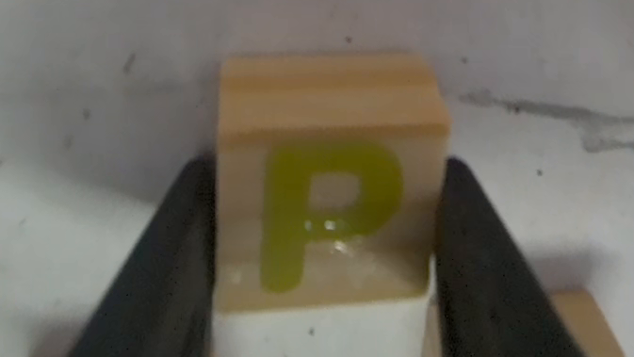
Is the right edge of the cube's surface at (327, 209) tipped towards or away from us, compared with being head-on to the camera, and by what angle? 7 deg away from us
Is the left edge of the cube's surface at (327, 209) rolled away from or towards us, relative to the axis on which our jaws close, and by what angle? 5 deg towards us
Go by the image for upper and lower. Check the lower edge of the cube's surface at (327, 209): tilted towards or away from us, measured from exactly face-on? away from us
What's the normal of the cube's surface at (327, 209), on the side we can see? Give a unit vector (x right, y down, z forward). [0.07, 0.68, -0.73]
